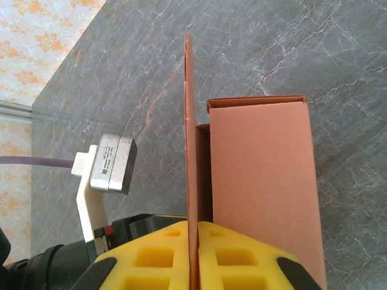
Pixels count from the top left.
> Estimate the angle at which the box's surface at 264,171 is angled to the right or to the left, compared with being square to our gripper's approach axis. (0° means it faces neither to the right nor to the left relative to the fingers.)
14° to the left
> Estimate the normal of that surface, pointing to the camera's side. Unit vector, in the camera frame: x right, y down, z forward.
[-0.22, -0.15, -0.96]
